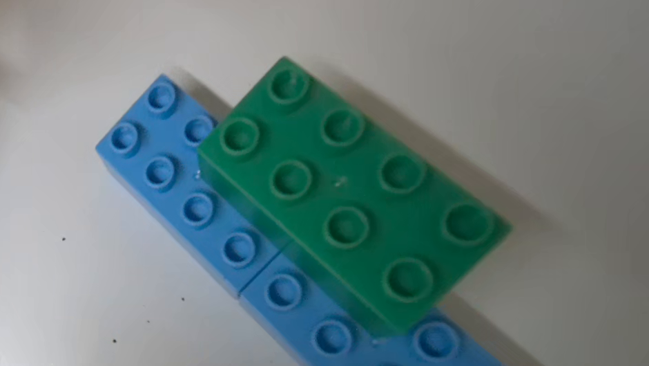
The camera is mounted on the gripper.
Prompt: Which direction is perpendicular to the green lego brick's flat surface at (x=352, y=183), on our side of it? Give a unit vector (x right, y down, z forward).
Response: (0.18, -0.36, -0.91)

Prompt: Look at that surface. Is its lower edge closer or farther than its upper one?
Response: closer

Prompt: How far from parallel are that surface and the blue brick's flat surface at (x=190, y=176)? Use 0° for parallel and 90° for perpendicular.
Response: 2 degrees

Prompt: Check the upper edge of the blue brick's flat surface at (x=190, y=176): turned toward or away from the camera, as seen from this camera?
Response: away from the camera

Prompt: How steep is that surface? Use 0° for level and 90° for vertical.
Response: 1 degree

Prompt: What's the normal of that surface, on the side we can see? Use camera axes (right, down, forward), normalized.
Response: (0.22, -0.35, -0.91)

